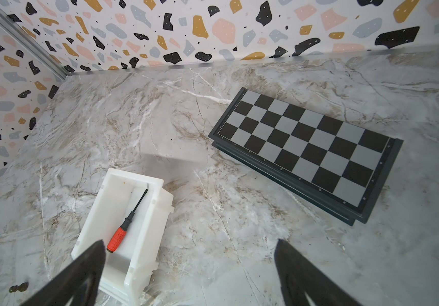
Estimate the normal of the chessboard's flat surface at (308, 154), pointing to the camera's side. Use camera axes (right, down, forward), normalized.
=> [-0.17, -0.42, -0.89]
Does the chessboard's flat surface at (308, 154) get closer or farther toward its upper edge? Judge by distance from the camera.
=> farther
